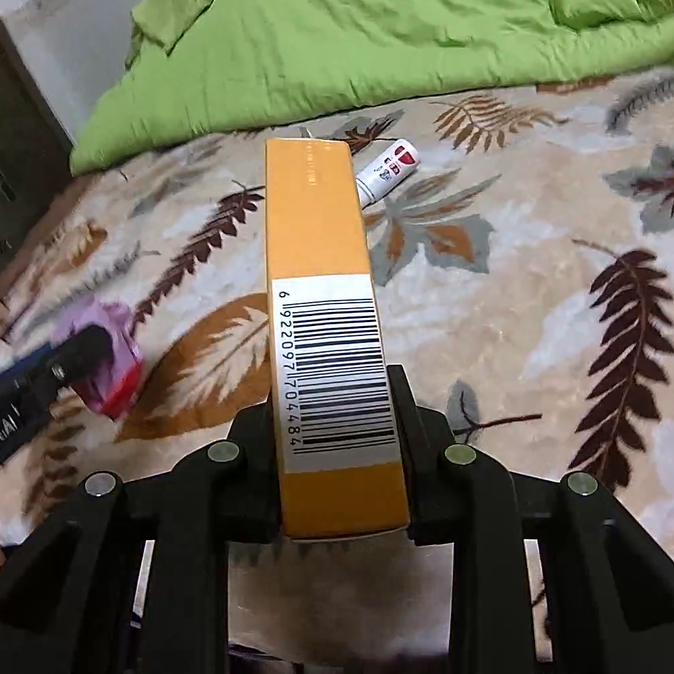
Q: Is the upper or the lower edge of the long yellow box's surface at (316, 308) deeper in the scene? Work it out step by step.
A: Normal (right, down, forward): x=0.02, y=-0.35, z=-0.94
Result: the upper edge
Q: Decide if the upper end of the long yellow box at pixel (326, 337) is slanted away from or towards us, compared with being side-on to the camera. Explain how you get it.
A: Ends: upper (309, 135); lower (345, 538)
Axis, lower to upper (right, down, forward): x=-0.09, y=-0.94, z=0.34
Result: away from us
